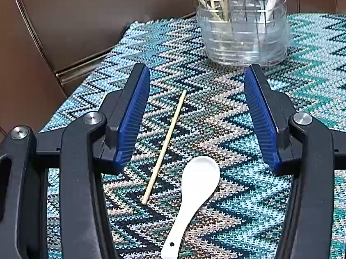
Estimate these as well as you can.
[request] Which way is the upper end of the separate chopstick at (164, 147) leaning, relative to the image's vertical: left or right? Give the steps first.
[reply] Ends: upper (185, 89); lower (143, 204)
Result: Right
